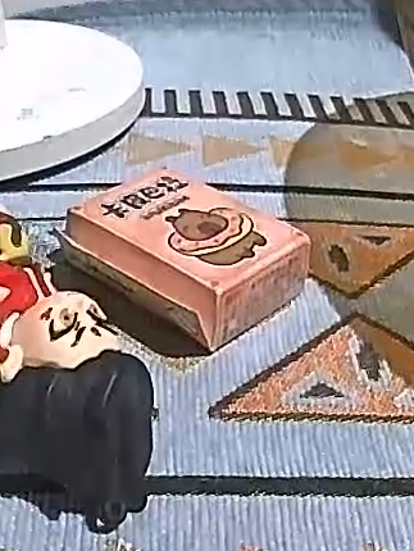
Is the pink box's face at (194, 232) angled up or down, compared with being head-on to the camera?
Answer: Up.
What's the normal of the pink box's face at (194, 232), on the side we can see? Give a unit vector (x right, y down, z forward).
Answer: [0.06, -0.82, -0.58]
